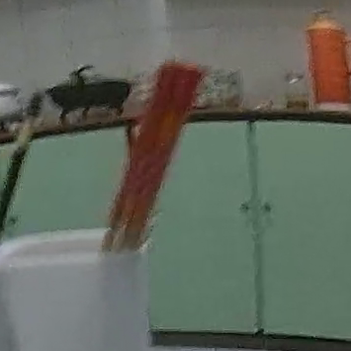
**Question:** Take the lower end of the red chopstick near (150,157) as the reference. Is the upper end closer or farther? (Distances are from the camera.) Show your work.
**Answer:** Ends: upper (184,62); lower (116,254)
Axis, lower to upper (right, down, forward): [0.32, -0.85, -0.42]
Result: Closer.

